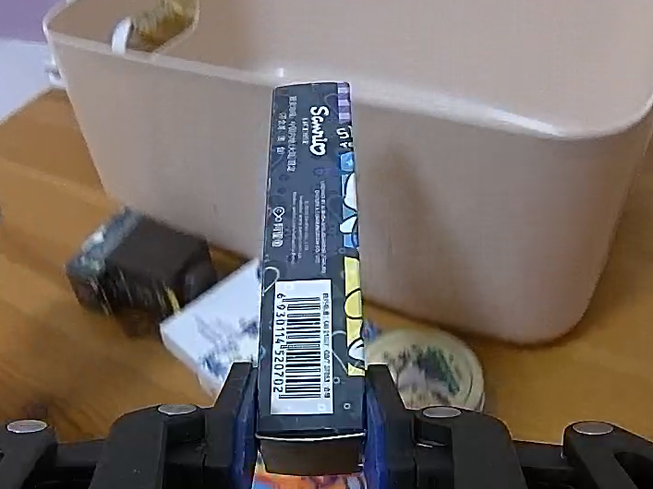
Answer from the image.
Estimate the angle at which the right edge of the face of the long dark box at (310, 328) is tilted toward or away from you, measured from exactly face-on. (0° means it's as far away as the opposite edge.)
6 degrees toward.

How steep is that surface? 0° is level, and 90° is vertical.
7 degrees.

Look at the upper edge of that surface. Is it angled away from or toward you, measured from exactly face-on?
Away.

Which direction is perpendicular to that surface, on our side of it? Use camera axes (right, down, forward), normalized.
[-0.07, -0.66, -0.75]

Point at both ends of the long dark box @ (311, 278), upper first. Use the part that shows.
(316, 81) and (306, 476)

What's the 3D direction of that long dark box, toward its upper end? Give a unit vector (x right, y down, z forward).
[0.01, -0.76, 0.65]

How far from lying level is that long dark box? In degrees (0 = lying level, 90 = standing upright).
8 degrees.

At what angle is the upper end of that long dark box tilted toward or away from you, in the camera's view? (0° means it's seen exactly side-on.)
41 degrees away.

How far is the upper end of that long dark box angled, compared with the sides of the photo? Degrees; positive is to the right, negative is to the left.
1

